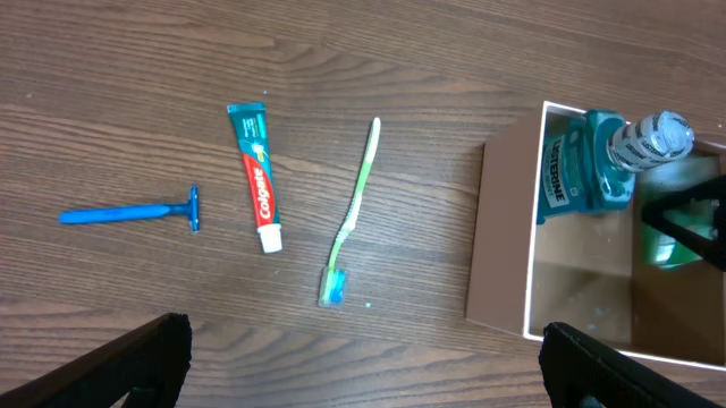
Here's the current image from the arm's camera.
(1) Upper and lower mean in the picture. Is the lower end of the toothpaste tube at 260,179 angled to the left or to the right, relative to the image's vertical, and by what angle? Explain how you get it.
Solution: Ends: lower 273,252; upper 246,103
Result: To the right by 10 degrees
